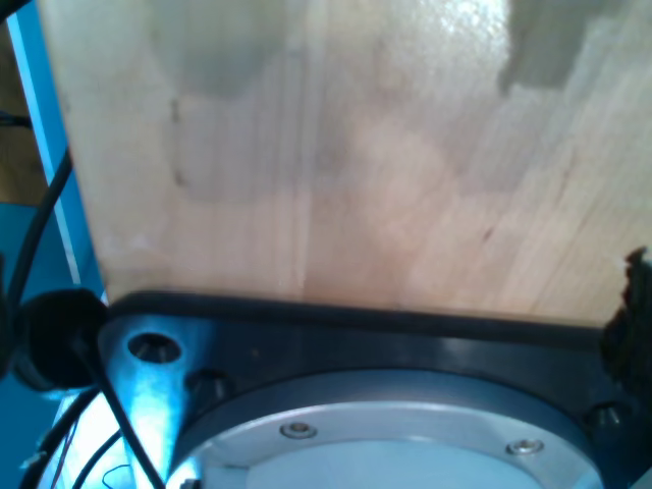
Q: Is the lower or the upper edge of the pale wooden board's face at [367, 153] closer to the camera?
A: Upper.
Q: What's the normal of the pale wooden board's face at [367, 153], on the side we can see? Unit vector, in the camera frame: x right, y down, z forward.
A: x=-0.03, y=0.68, z=-0.73
